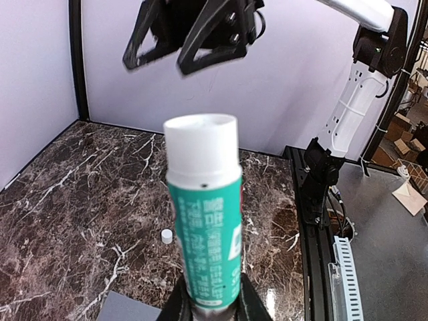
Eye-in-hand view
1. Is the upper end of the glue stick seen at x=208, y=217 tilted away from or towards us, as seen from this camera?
Towards us.
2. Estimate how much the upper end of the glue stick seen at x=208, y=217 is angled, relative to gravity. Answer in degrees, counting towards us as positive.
-16
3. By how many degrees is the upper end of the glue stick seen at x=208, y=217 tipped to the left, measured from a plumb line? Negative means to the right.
13
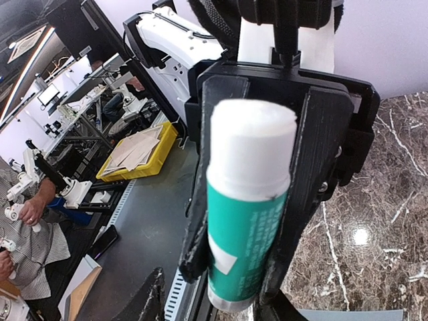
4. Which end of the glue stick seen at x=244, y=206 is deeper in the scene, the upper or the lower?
The lower end.
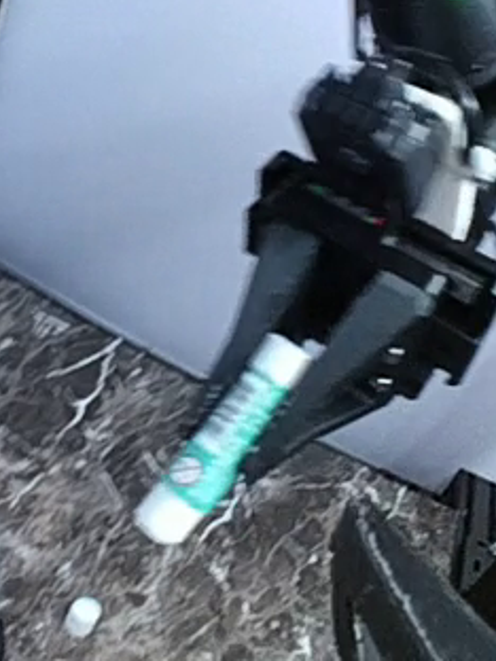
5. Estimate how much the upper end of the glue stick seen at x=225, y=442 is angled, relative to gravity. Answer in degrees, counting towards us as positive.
-36
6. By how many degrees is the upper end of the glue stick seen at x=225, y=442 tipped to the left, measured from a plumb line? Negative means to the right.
-9
